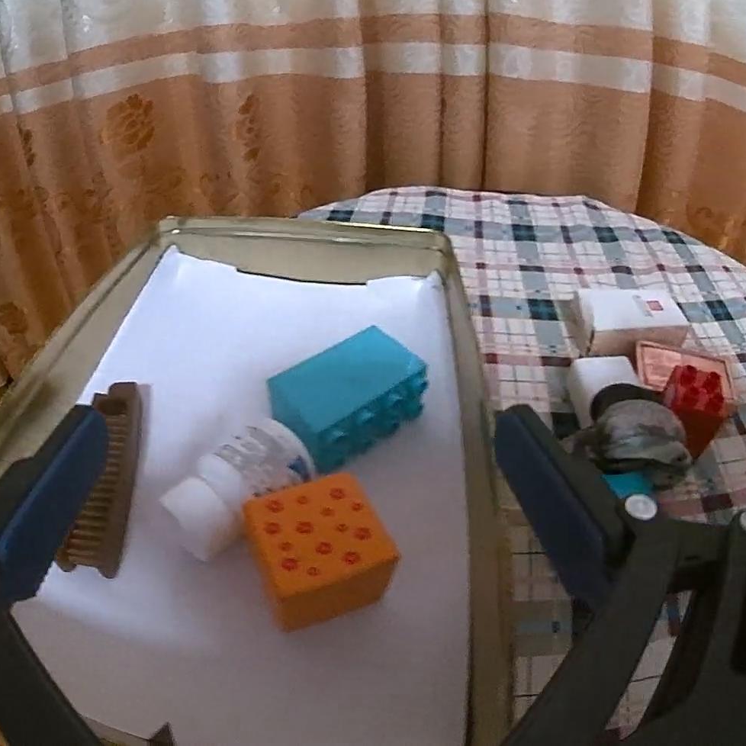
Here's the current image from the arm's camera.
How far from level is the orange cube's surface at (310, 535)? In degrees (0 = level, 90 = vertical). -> 2°
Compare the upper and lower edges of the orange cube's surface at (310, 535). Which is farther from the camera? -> Upper
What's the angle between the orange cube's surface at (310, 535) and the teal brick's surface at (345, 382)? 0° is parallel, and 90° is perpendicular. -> 3°
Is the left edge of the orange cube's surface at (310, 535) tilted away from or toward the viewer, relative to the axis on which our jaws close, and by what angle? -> 2° away
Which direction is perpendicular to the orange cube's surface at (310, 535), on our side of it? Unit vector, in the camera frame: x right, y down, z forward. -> [0.08, -0.73, -0.68]
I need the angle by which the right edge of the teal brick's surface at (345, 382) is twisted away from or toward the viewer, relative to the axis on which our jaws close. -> 4° toward
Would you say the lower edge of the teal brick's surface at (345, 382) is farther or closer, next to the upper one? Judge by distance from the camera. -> Closer
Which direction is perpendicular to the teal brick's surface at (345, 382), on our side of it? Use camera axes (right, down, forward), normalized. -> [0.05, -0.70, -0.71]
